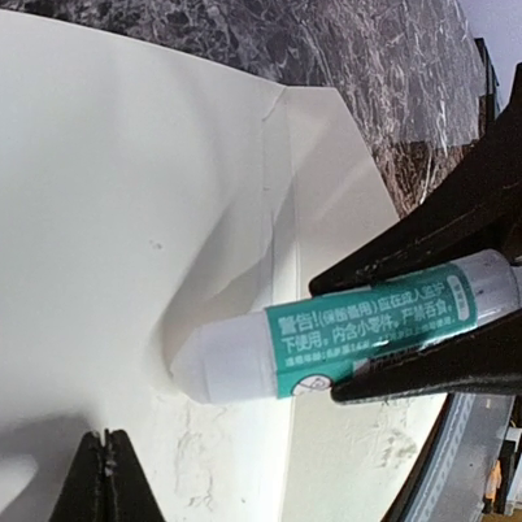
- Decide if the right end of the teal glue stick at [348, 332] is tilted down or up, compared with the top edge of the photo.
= Up.
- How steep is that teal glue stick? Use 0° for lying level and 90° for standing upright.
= 49°.
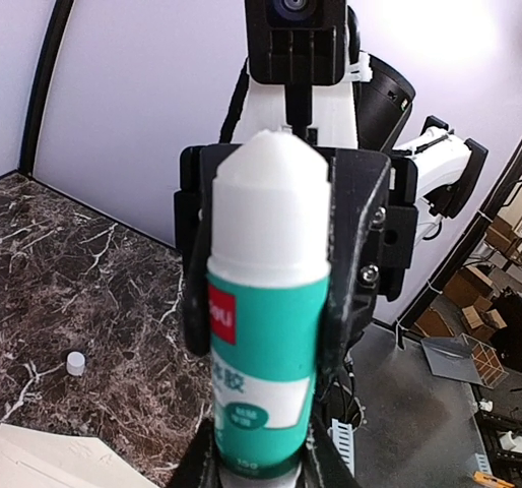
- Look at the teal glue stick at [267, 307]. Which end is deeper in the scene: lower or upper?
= Lower.
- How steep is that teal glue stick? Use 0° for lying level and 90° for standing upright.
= 63°.
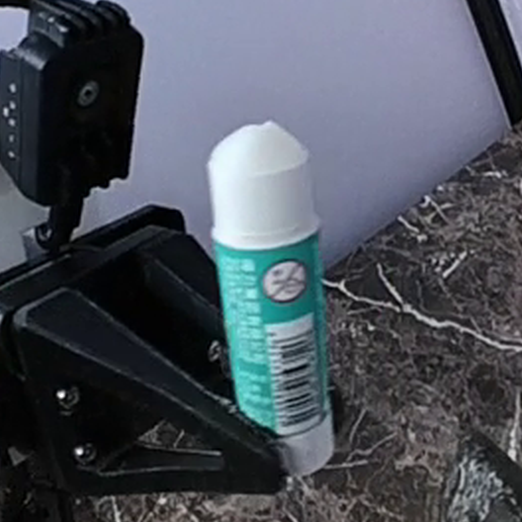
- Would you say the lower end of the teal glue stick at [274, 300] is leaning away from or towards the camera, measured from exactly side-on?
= Away.
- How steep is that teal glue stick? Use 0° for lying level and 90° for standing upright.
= 70°.
